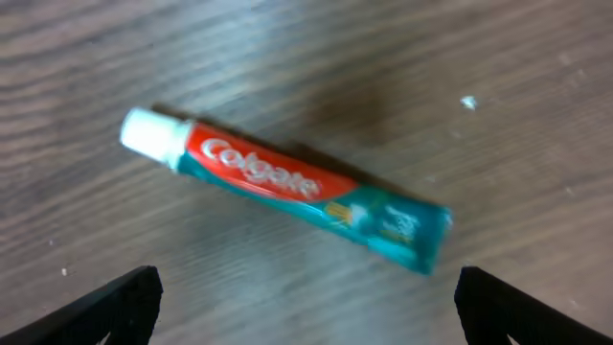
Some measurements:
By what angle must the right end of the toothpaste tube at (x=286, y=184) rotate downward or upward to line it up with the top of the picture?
Turn it upward by 21°

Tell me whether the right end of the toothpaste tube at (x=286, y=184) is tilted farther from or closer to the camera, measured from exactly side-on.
Farther from the camera

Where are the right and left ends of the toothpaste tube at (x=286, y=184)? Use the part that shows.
(x=443, y=245) and (x=125, y=121)

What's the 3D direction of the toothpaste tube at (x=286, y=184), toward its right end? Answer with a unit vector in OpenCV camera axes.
(0.90, 0.37, 0.23)

